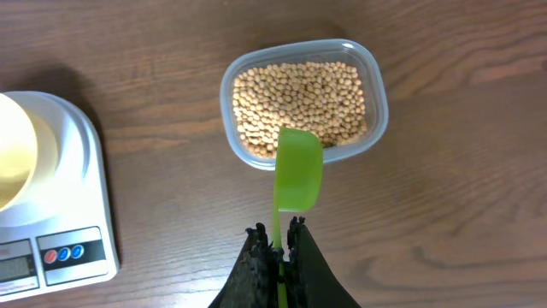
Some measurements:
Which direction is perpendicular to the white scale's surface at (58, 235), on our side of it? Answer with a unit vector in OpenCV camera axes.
[0.08, 0.03, -1.00]
